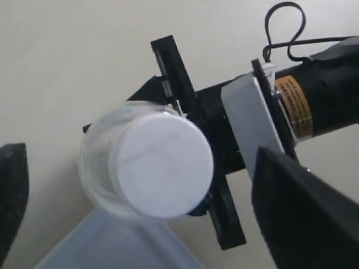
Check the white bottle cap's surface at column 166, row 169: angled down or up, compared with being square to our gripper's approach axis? up
